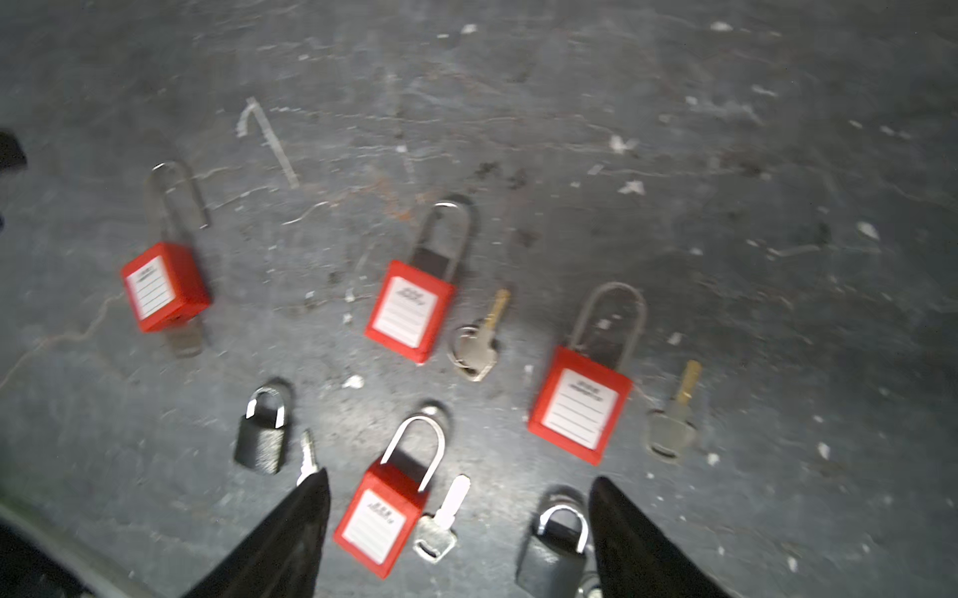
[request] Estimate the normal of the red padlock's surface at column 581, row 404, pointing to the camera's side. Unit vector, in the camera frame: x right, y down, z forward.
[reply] (-0.13, -0.03, -0.99)
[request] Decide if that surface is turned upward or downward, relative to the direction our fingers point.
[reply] Up.
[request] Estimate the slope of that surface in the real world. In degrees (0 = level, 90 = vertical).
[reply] 1 degree.
